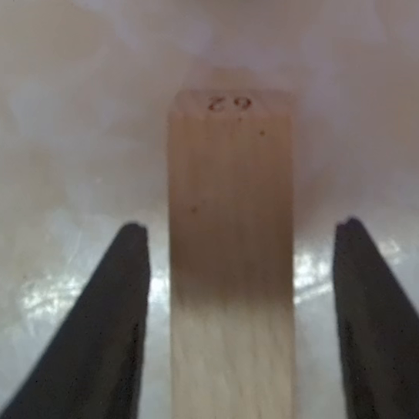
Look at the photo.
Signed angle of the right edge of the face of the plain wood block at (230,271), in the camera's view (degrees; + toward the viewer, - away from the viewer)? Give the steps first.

Normal (right, down, forward): (-0.05, 0.45, -0.89)
Result: 1

